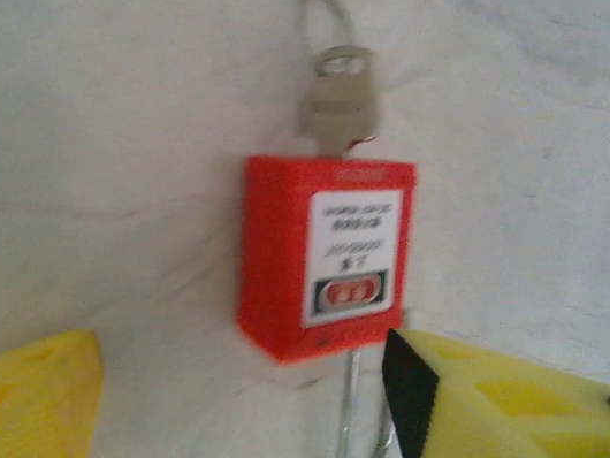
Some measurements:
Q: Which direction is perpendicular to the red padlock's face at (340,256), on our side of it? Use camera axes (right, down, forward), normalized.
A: x=0.60, y=0.19, z=-0.78
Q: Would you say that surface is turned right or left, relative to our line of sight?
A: right
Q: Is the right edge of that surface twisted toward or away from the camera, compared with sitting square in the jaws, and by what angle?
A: 29 degrees away
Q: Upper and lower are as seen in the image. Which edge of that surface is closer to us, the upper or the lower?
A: upper
